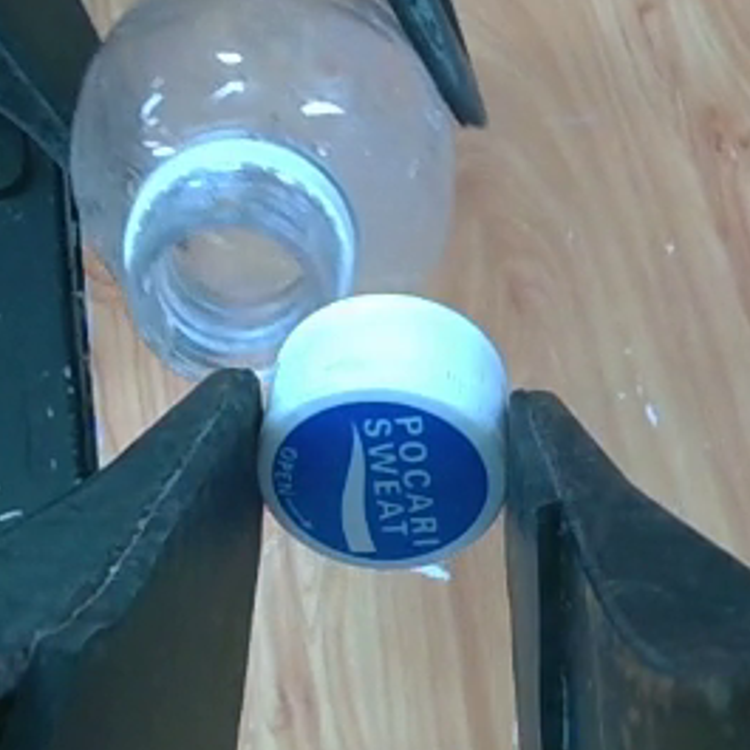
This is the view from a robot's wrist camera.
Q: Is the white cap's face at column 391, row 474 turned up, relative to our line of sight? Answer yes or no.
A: No.
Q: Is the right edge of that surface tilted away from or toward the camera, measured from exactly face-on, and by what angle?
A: Toward by 6 degrees.
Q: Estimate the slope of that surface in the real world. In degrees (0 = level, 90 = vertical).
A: 49 degrees.
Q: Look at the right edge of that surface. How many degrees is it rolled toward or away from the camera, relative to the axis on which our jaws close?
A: Toward by 2 degrees.
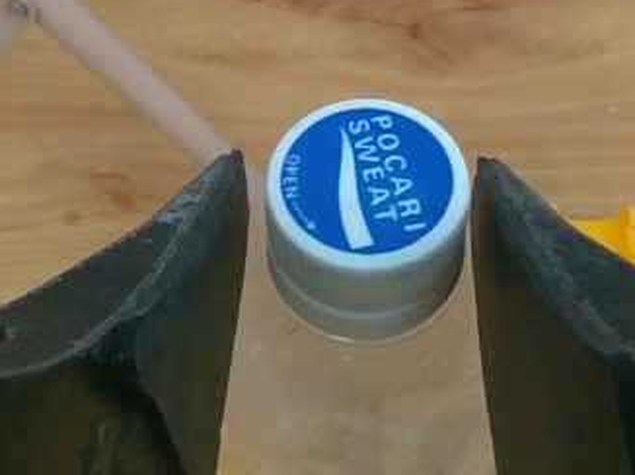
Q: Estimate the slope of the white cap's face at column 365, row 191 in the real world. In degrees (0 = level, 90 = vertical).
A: 1 degree.
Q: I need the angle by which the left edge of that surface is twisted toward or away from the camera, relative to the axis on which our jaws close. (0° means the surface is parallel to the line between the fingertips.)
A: 0 degrees.
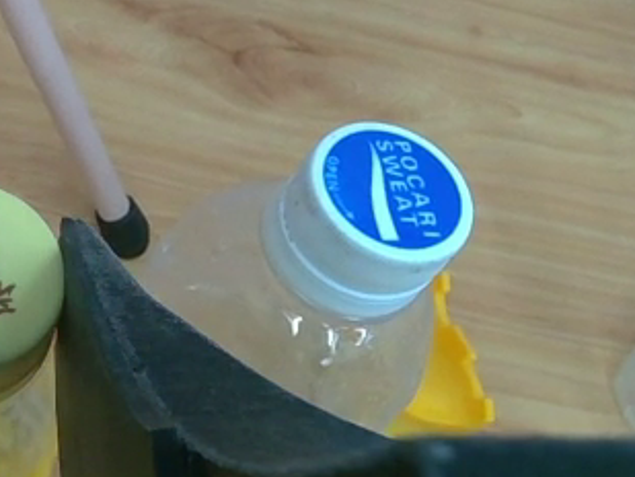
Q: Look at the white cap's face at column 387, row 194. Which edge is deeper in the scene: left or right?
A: Right.
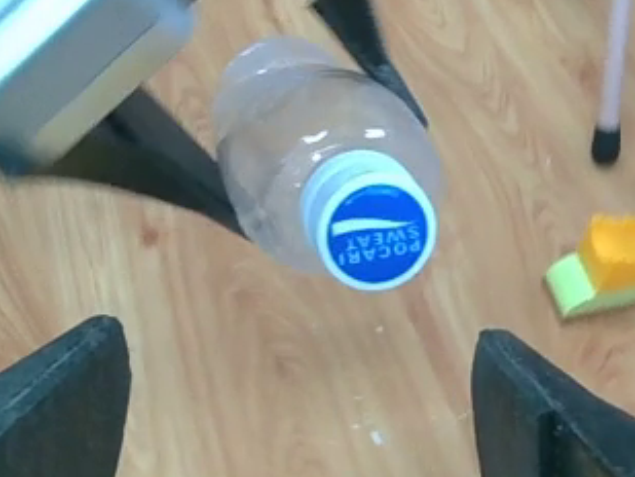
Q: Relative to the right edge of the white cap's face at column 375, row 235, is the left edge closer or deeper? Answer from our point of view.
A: Closer.
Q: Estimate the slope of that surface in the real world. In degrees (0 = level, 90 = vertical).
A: 54 degrees.
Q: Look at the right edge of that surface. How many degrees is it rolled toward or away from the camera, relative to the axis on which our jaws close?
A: Away by 10 degrees.
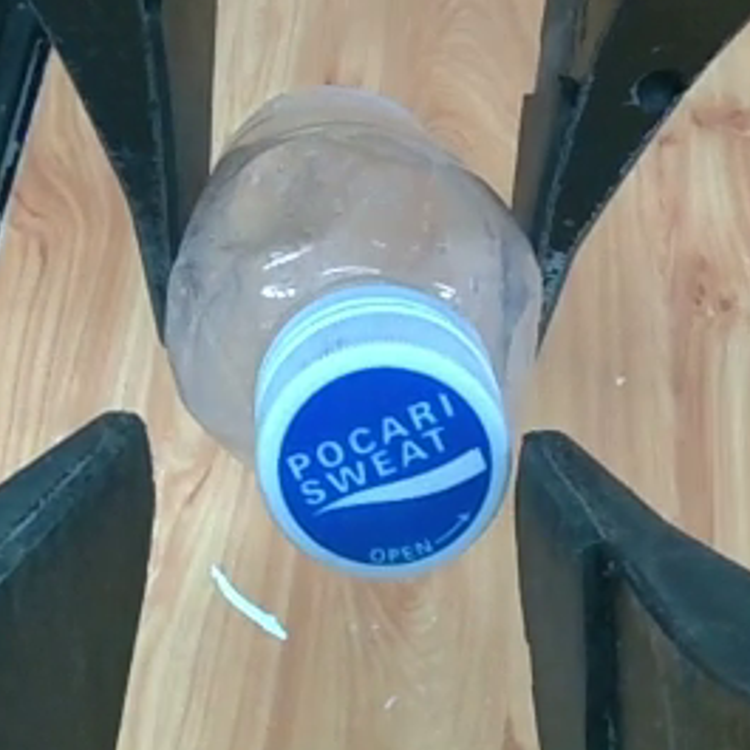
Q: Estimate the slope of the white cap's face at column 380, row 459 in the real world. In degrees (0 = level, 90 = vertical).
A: 43 degrees.
